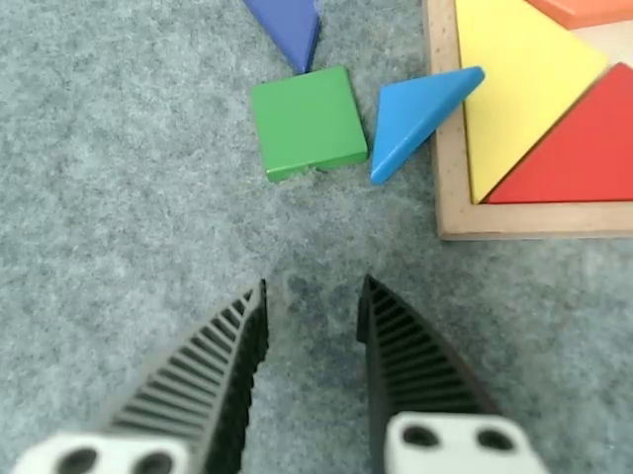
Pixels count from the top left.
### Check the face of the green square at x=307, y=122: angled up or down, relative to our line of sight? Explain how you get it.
Normal (right, down, forward): (-0.10, -0.23, -0.97)
Result: Up.

